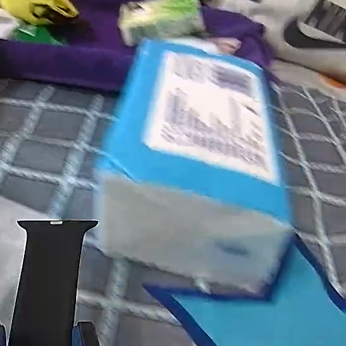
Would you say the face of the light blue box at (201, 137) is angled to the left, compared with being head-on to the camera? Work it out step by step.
Normal (right, down, forward): [0.20, -0.73, -0.65]
Result: no
